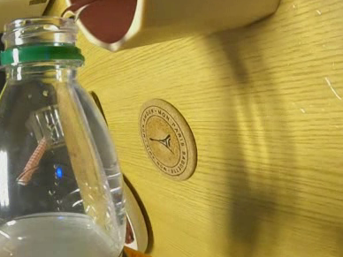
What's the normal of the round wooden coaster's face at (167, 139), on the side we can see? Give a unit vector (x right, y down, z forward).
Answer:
x=-0.80, y=0.22, z=-0.56
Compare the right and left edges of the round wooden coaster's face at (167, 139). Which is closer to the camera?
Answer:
Right.
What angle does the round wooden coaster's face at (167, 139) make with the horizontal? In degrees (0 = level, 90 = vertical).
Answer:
3°.
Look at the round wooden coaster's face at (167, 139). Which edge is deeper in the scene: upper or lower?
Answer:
Lower.
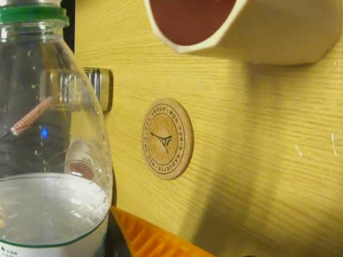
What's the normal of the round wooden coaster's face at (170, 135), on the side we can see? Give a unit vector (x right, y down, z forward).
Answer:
x=-0.79, y=-0.05, z=-0.61
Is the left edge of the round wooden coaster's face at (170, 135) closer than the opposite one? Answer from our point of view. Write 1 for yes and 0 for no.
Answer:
0
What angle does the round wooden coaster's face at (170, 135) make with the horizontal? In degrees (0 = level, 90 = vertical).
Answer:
2°.
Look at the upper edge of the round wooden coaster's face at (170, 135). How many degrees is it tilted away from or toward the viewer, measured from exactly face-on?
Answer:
Away by 4°.
